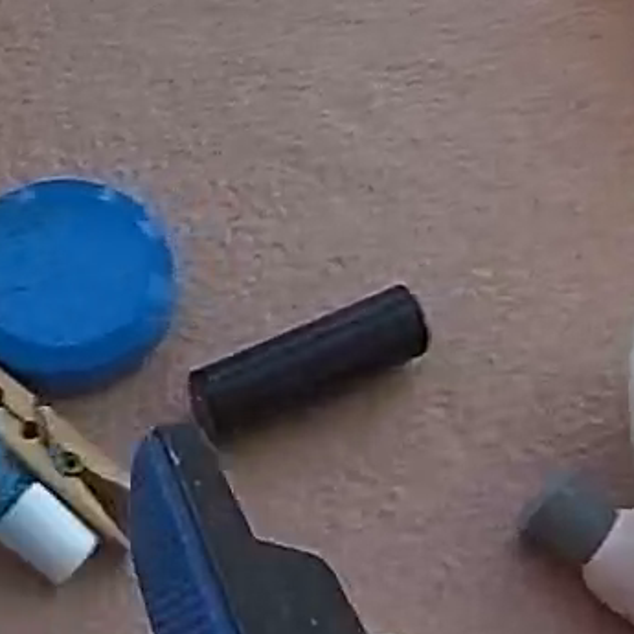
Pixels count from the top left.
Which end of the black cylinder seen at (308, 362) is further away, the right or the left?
right
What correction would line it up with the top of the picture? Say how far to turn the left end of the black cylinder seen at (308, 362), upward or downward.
turn it 24° up
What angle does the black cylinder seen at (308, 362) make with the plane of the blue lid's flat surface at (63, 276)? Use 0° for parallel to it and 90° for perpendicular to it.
1°
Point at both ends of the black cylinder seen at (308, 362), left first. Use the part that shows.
(193, 411) and (422, 310)
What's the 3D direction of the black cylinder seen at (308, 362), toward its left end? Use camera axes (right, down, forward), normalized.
(-0.87, 0.36, -0.33)
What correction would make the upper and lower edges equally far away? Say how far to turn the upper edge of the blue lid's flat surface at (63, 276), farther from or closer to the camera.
turn it 33° closer to the camera
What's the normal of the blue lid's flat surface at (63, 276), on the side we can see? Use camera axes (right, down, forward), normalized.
(0.13, -0.51, -0.85)
